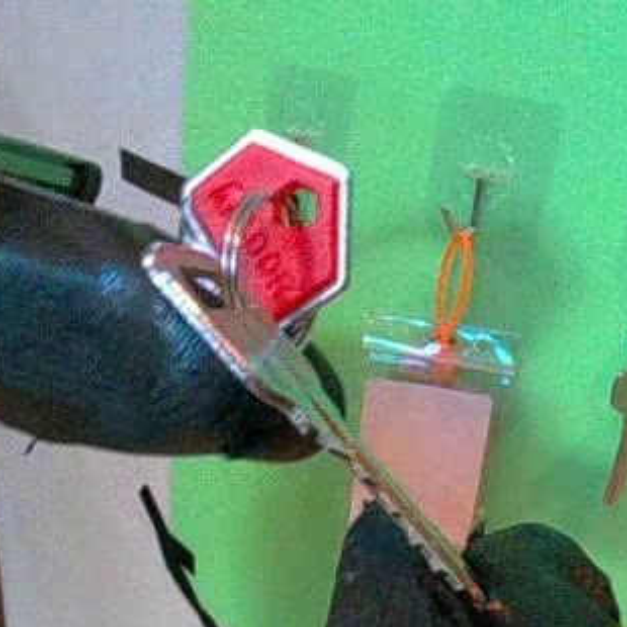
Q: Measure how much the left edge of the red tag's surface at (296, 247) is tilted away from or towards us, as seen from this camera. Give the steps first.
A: Normal (right, down, forward): x=0.00, y=0.03, z=-1.00
Result: 1° away from us
